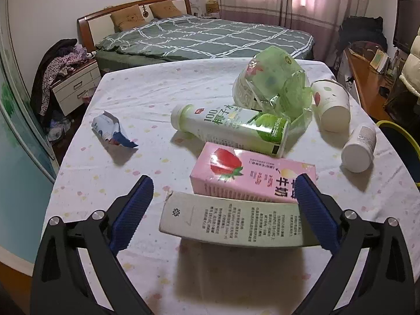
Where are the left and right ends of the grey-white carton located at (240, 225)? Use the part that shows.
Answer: (162, 208) and (319, 229)
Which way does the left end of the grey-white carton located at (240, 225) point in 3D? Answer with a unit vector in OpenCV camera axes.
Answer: [-0.97, -0.16, 0.17]
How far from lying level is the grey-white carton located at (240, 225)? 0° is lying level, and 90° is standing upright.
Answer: 0°.
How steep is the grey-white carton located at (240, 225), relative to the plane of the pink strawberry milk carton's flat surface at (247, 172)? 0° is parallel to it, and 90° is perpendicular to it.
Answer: 2°.
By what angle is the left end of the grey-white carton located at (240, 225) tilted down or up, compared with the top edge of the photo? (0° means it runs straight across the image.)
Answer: Up by 8°.
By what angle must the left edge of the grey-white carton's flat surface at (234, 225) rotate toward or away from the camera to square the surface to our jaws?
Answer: Turn it toward the camera by 1°.
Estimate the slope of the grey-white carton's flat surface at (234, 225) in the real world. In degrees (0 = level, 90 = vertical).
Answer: 3°.
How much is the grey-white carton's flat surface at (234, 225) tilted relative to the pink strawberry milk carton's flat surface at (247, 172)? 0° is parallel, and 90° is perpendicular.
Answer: 4°.
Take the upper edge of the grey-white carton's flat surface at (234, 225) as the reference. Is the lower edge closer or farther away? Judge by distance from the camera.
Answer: Closer.
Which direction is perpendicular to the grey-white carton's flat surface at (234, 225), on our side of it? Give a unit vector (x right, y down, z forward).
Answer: [-0.05, -0.58, -0.81]
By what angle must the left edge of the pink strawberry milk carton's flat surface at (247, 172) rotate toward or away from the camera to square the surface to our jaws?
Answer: Turn it away from the camera by 2°.
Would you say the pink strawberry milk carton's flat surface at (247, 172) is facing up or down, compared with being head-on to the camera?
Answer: Up.
